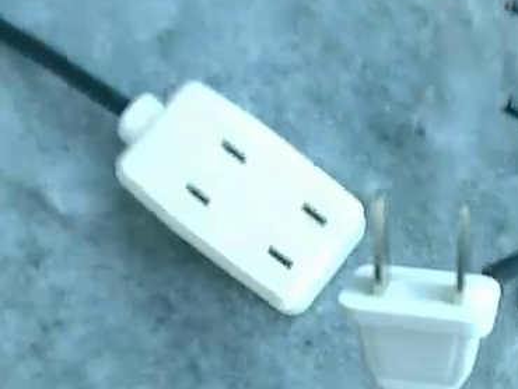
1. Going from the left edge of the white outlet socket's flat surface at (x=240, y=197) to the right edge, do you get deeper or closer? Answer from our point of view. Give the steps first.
Normal (right, down, forward): (-0.16, -0.21, -0.96)
Result: closer
